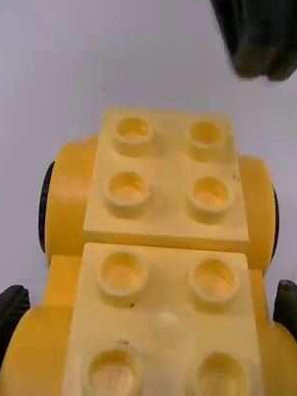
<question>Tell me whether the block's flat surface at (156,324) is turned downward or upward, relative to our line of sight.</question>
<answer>upward</answer>
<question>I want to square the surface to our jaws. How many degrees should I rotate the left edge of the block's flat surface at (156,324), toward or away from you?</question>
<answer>turn it 3° away from me</answer>
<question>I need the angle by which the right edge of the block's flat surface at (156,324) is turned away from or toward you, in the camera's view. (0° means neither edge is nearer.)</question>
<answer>4° away from me</answer>
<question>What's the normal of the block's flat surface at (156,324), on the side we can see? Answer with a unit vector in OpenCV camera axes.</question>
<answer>(0.04, -0.55, -0.83)</answer>
